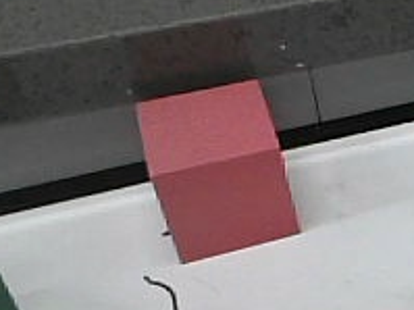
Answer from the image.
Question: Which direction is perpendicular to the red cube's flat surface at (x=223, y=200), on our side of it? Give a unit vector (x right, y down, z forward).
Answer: (0.14, 0.59, -0.80)

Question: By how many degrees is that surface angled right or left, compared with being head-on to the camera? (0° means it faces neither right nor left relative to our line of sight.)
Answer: 11 degrees right.

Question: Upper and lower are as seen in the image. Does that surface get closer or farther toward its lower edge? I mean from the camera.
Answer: Farther.

